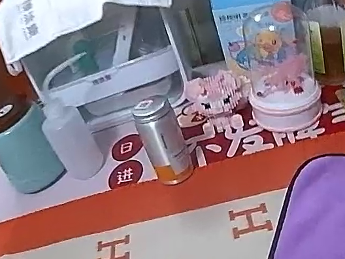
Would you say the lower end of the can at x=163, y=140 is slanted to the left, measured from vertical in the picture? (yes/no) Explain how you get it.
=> Ends: lower x=181, y=182; upper x=146, y=99
Result: no
